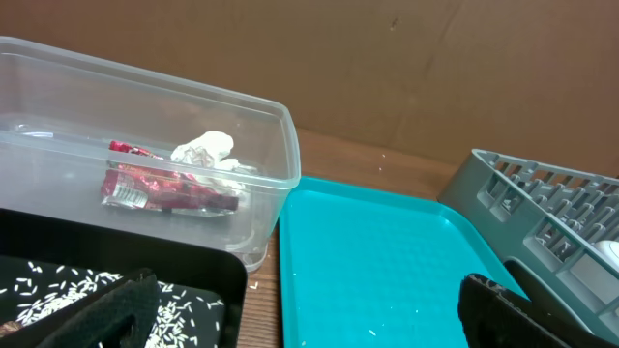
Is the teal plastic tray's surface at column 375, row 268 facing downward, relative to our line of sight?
no
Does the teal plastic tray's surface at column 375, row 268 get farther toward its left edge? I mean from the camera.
no
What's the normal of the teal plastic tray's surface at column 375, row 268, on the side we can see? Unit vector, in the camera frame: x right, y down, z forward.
(0.29, -0.82, -0.50)
